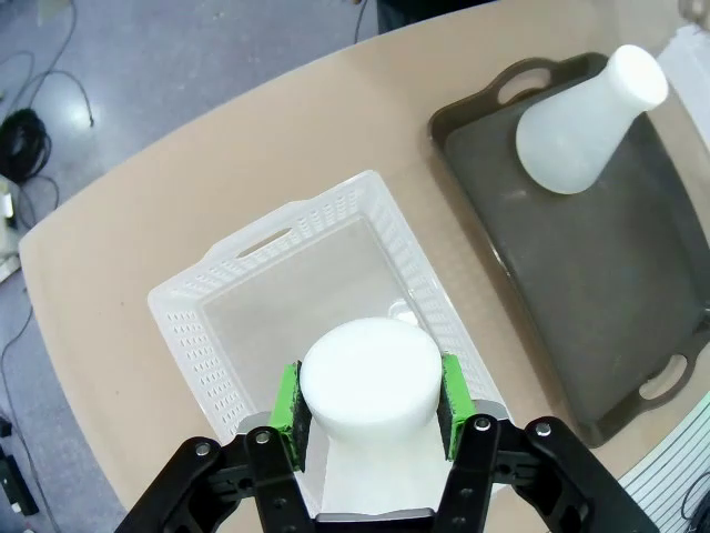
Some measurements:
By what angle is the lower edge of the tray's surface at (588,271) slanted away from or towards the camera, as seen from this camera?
6 degrees towards
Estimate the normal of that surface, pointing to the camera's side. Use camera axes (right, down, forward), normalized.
(0.03, -0.10, -0.99)
